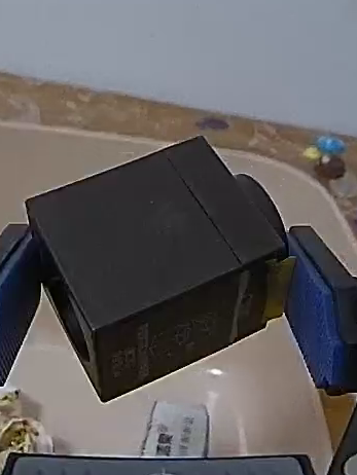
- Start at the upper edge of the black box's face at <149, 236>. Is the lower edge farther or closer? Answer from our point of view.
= closer
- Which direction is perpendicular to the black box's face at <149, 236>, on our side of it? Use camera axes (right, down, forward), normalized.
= (-0.01, -0.57, -0.82)
